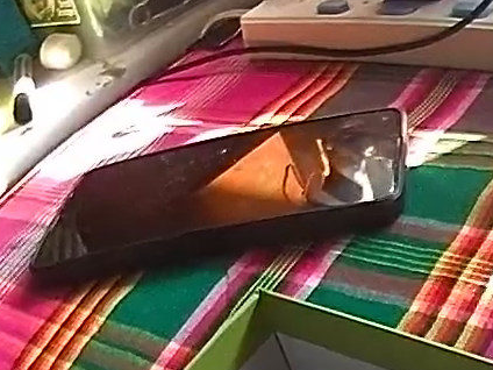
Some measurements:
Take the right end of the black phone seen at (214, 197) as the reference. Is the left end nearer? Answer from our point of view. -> No.
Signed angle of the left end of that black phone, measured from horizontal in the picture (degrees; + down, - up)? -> 13
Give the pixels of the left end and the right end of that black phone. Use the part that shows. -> (22, 248) and (411, 160)
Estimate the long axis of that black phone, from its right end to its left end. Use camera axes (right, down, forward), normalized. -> [-0.95, 0.17, 0.27]
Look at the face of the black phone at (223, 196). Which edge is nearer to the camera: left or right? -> The right edge.
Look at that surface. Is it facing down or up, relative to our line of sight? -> Up.
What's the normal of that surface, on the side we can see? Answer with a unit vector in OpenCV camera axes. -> [-0.29, -0.81, -0.50]
